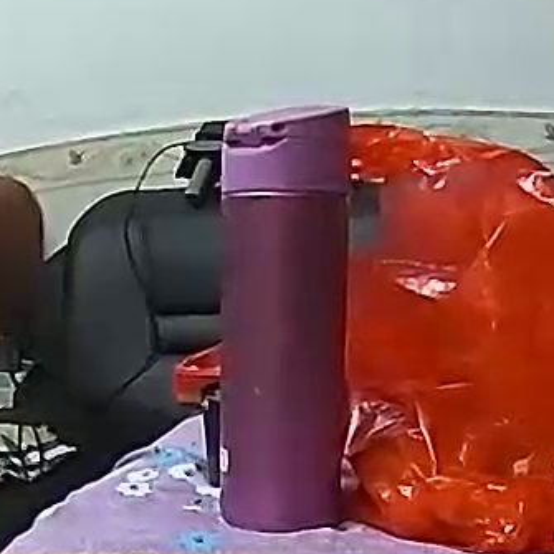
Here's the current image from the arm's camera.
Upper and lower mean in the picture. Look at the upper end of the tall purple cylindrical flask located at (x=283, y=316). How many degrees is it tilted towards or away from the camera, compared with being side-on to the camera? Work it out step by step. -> Ends: upper (x=286, y=106); lower (x=280, y=530)
Axis, lower to upper (right, down, forward): [0.01, -1.00, -0.02]
Result: towards by 4°
